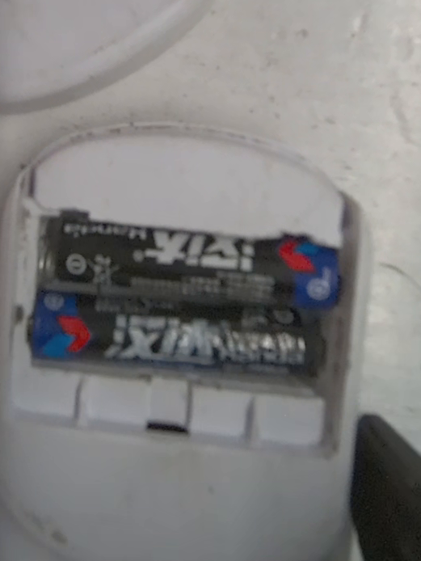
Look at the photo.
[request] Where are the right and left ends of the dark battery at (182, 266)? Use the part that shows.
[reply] (339, 278) and (39, 255)
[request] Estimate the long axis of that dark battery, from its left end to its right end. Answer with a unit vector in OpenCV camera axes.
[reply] (0.99, 0.04, 0.14)
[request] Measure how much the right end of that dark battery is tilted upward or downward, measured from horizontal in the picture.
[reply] 4° downward.
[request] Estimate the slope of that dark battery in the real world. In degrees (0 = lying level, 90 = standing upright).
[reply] 1°.
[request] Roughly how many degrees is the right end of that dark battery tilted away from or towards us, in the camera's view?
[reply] 6° away from us.
